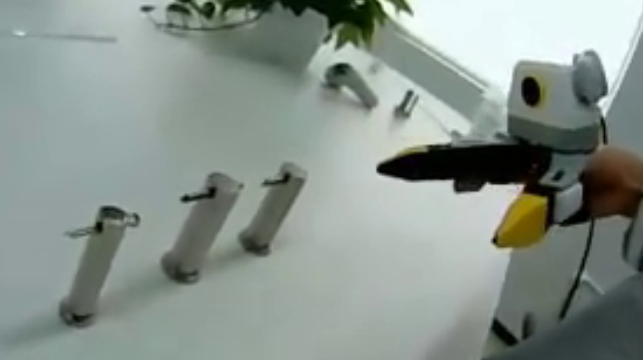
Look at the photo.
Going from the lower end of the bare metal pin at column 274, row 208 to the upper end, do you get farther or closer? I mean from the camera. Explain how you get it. Ends: upper column 296, row 165; lower column 250, row 251
Axis, lower to upper (right, down, forward): (0.46, -0.83, -0.31)
Result: Closer.
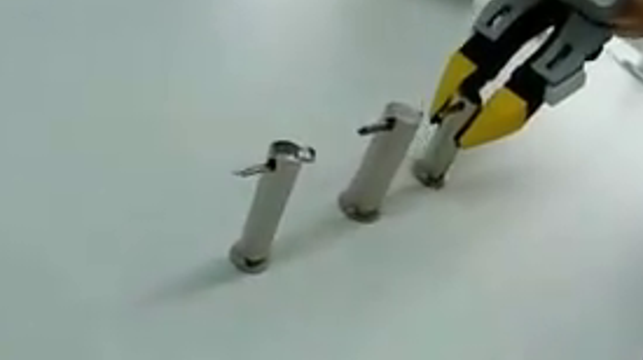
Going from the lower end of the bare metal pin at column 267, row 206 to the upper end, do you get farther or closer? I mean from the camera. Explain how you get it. Ends: upper column 290, row 140; lower column 244, row 271
Axis, lower to upper (right, down, forward): (0.31, -0.75, -0.59)
Result: Closer.
